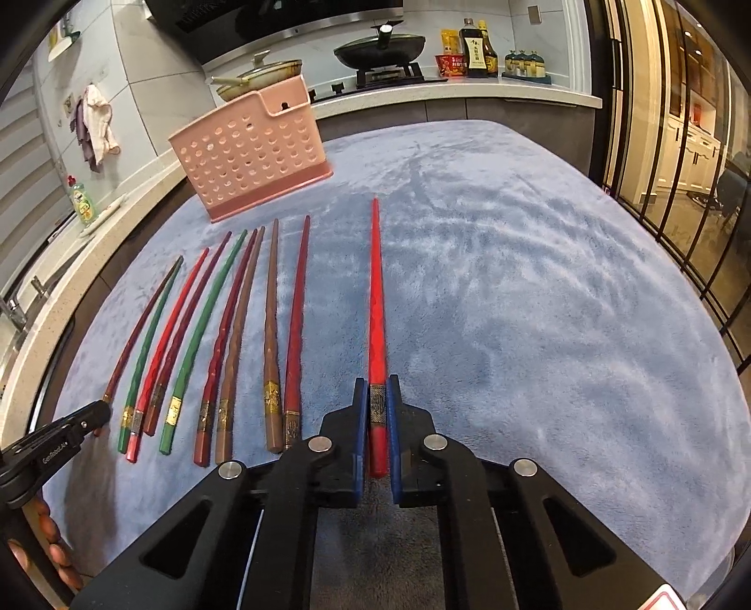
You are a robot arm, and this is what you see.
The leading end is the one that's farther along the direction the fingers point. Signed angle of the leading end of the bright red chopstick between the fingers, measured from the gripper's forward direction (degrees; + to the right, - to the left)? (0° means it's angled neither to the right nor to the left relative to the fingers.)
-1

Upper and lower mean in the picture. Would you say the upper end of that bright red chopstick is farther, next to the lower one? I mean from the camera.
Yep

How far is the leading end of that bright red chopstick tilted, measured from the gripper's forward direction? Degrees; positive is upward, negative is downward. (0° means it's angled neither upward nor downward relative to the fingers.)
30

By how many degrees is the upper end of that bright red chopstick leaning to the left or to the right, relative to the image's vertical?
1 deg left

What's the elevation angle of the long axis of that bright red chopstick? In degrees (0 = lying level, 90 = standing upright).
4 deg

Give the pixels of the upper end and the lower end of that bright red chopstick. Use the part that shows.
(375, 198) and (379, 477)

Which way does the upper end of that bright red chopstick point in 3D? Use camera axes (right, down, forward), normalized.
x=-0.01, y=-0.68, z=0.74

